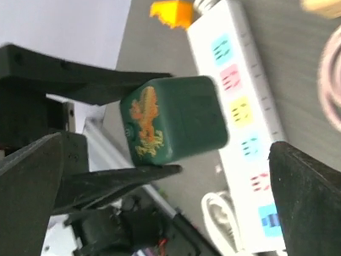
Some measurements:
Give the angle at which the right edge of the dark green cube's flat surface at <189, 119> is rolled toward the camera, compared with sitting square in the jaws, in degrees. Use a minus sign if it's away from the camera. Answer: -36
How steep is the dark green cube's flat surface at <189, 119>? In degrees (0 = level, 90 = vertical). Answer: 89°.
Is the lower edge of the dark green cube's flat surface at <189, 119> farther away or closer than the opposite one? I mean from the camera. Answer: Closer.
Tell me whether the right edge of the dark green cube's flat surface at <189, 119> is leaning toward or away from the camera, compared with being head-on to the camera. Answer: Away from the camera.
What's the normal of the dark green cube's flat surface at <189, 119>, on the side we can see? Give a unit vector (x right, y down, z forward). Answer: (0.59, -0.20, -0.78)
